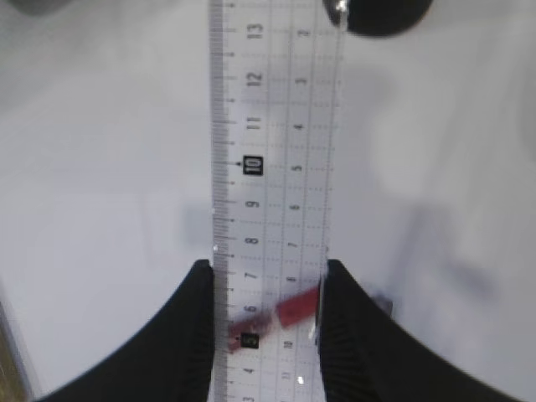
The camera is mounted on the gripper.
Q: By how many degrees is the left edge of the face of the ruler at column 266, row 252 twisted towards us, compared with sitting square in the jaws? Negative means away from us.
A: -6
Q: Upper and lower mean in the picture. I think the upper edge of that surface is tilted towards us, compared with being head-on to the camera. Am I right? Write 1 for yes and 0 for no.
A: 1
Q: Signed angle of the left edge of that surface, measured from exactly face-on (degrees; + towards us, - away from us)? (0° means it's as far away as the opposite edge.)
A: -6
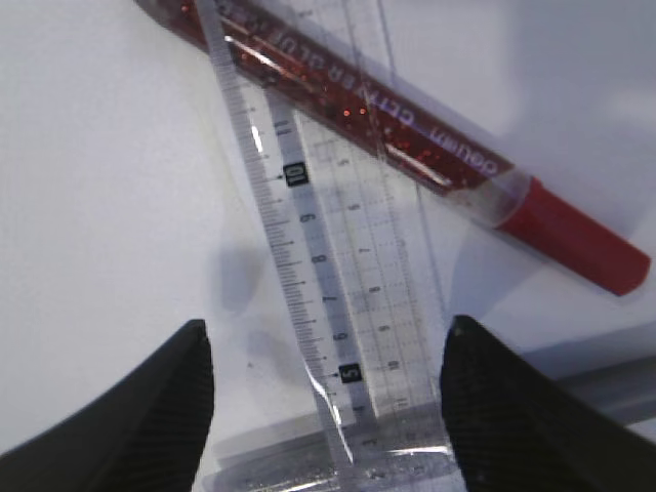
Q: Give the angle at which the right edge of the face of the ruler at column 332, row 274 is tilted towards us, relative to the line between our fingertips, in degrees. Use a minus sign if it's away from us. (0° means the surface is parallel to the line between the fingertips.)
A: 0
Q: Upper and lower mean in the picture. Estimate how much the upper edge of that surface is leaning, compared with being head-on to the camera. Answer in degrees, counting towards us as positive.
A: 22
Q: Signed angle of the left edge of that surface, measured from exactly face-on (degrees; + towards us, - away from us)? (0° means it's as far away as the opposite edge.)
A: 2
